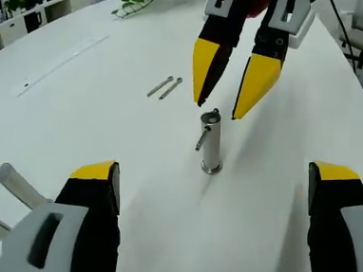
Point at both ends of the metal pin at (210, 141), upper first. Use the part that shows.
(210, 109) and (211, 173)
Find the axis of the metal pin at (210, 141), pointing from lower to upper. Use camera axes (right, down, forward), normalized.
(-0.10, -0.65, -0.75)
